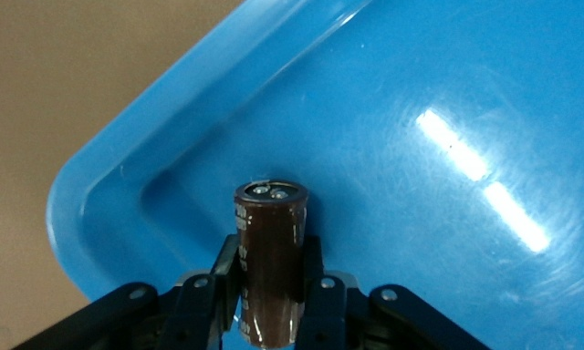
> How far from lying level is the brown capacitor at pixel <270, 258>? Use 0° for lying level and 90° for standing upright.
1°.
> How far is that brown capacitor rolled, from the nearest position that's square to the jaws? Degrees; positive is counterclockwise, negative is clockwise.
-2
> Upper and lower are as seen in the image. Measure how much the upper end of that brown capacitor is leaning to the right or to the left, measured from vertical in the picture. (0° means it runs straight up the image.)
0°.
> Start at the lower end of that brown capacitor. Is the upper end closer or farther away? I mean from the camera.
Closer.
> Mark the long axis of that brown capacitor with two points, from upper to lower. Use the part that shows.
<269, 180> and <270, 348>
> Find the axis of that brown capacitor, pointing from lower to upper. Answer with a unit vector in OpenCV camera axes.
x=0.01, y=-0.96, z=-0.29
